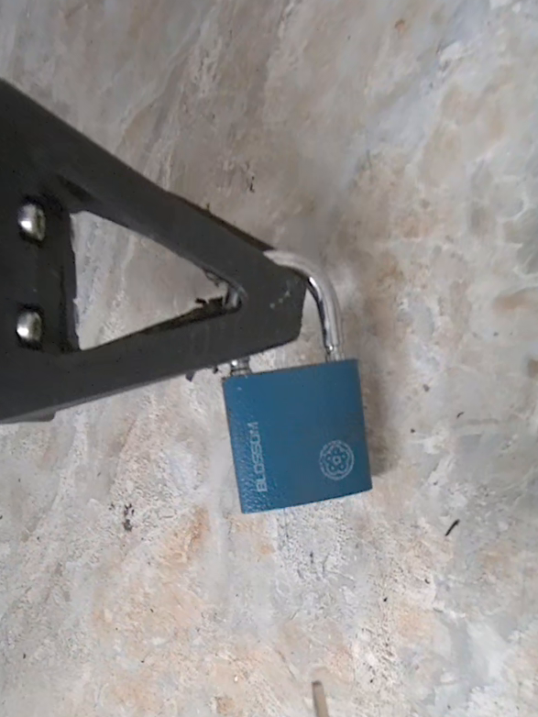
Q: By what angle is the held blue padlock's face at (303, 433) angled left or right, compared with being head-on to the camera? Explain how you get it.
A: Normal (right, down, forward): [0.17, -0.14, -0.98]
Result: Right by 13 deg.
